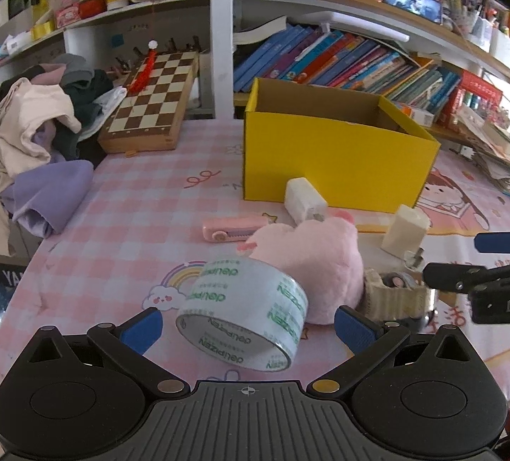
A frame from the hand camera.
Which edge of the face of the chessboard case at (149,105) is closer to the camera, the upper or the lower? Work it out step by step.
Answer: Normal (right, down, forward): [0.03, -0.35, -0.93]
Result: The lower edge
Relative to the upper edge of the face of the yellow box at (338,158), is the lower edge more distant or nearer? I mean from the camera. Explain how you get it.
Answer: Normal (right, down, forward): [-0.05, 0.68, -0.73]
Result: More distant
